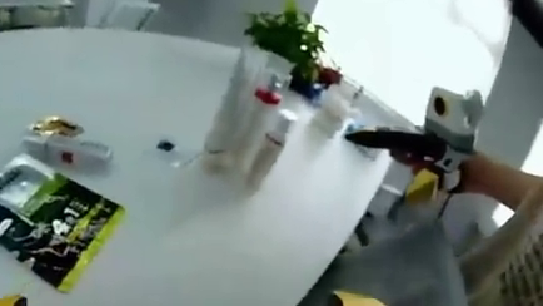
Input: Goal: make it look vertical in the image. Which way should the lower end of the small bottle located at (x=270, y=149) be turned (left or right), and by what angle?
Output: turn it 29° right
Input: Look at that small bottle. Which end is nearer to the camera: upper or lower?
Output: the upper end
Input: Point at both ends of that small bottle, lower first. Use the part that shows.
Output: (x=249, y=187) and (x=290, y=111)
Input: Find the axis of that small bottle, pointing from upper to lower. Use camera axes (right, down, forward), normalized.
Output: [-0.46, 0.80, 0.39]
